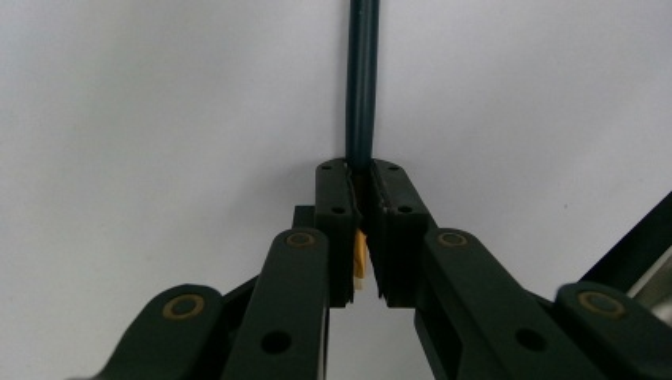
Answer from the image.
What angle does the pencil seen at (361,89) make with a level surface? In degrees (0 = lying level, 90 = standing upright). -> 0°.
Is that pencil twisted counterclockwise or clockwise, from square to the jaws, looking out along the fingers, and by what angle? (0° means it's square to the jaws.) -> Clockwise by 1°.
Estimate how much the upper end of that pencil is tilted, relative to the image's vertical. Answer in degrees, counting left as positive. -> -3
